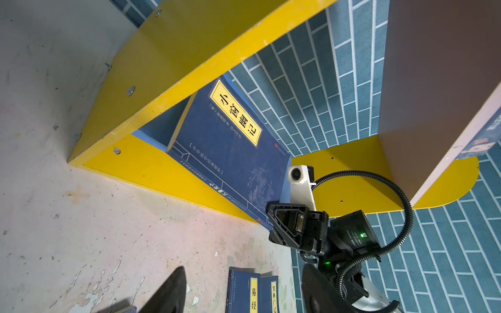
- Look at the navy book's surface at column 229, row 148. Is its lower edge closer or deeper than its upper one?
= closer
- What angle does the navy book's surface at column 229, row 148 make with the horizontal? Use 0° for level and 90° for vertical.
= 15 deg
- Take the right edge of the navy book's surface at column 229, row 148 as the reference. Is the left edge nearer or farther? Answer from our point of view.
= nearer
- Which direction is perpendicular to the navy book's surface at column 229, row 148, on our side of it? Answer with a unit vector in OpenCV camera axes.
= x=0.72, y=-0.19, z=-0.67
